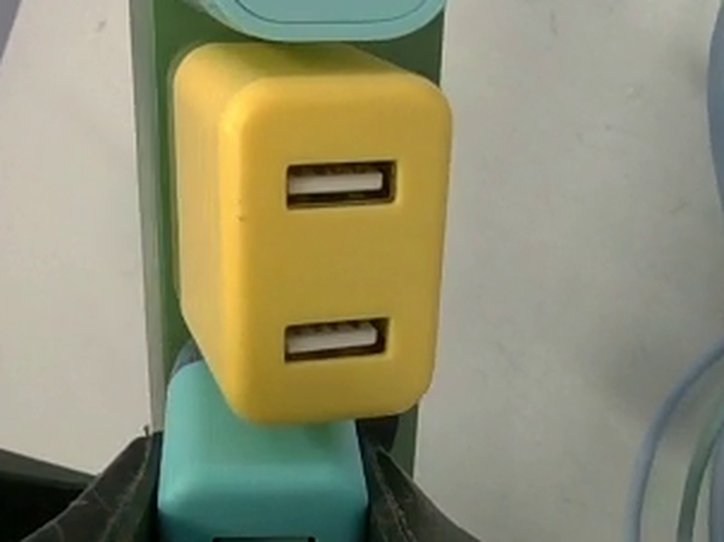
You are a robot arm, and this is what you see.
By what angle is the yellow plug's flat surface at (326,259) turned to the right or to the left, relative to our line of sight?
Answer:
7° right.
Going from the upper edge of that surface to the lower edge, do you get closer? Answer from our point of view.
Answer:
No.
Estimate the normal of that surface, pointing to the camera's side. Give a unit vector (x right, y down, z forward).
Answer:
(0.16, 0.25, -0.96)
